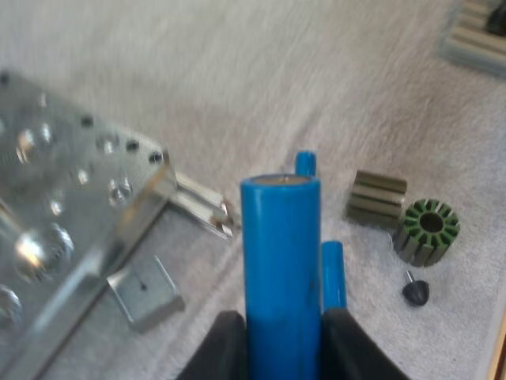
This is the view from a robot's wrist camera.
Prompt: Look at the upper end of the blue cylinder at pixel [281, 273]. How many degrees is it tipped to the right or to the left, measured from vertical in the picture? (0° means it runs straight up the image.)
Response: left by 1 deg

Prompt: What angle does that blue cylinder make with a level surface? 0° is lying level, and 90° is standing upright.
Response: 39 deg

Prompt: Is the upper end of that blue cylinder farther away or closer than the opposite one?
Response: closer

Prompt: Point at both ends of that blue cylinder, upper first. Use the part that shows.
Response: [279, 174] and [284, 379]

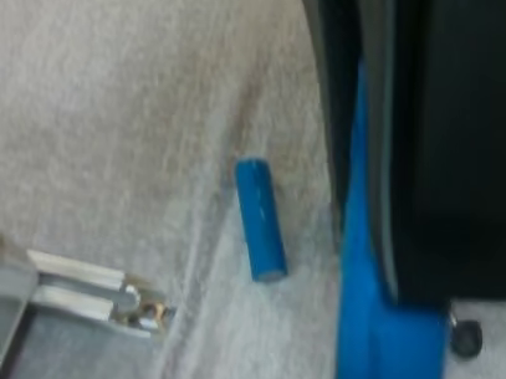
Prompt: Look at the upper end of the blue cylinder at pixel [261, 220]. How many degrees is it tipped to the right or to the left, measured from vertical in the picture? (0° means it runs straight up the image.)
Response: left by 10 deg

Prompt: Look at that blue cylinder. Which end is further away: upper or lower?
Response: upper

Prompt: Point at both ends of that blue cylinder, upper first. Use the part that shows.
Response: [249, 159] and [271, 281]

